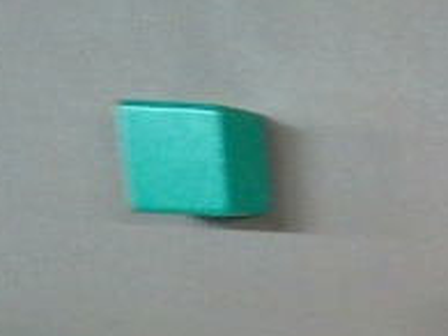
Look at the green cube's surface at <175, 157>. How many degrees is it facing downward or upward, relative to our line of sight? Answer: 0 degrees
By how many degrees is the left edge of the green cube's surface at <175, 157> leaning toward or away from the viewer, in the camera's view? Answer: 24 degrees away from the viewer
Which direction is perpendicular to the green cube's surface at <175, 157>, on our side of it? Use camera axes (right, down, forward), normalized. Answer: (-0.37, 0.01, -0.93)
